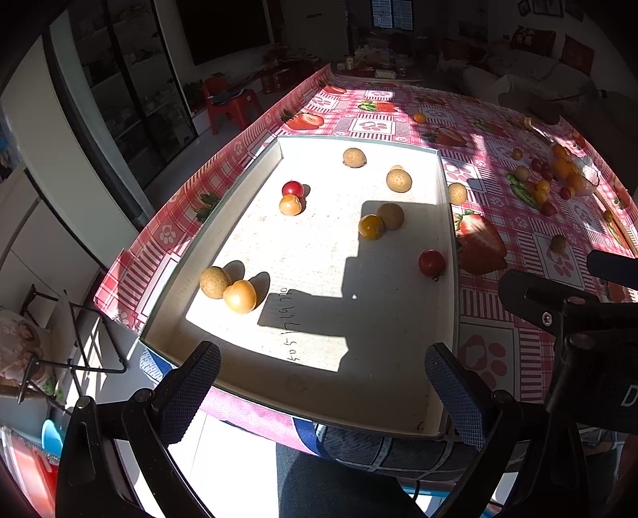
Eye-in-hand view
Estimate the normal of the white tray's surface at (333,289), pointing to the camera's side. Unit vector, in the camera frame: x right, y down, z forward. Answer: (-0.09, -0.60, -0.79)
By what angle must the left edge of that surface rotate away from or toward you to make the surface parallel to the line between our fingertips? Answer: turn it toward me by 6°
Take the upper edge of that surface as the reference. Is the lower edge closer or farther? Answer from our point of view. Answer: closer
